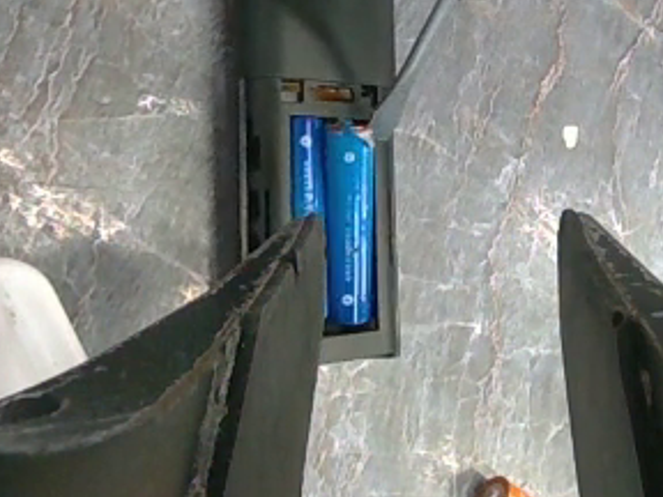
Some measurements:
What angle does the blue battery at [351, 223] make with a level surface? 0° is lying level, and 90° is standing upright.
4°.
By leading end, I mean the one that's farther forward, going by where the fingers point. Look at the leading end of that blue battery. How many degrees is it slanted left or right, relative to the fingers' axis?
0°.
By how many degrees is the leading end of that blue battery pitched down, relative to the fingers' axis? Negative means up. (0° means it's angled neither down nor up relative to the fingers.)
-36
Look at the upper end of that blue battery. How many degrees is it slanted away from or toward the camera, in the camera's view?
Toward the camera by 3°.
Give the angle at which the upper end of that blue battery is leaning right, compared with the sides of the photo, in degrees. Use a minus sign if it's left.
0
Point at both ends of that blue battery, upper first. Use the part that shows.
[350, 122] and [351, 325]
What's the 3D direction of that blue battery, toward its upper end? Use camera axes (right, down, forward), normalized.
(-0.01, -1.00, -0.07)
